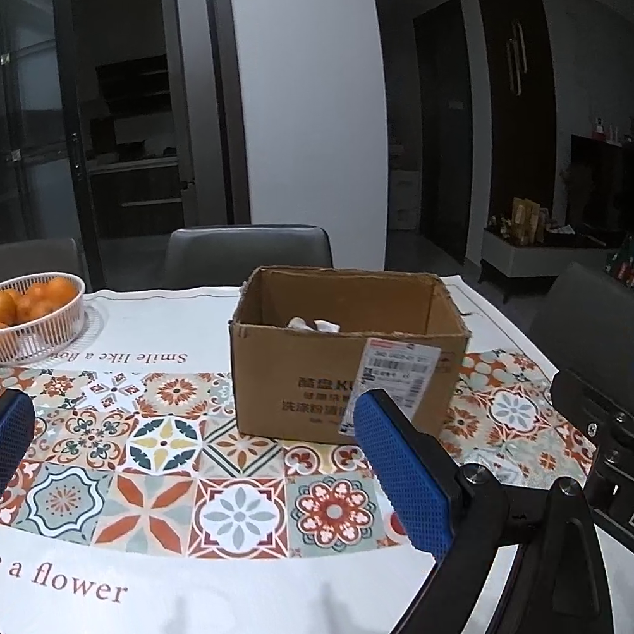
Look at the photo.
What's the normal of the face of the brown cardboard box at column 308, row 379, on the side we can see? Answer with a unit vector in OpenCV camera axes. (-0.05, 0.49, -0.87)
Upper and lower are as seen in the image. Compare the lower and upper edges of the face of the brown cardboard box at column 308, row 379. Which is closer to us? upper
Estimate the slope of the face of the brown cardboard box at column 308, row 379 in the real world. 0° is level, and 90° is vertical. 88 degrees
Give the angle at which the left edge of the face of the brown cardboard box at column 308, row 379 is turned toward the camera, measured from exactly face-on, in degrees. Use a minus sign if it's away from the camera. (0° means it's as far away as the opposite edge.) -6
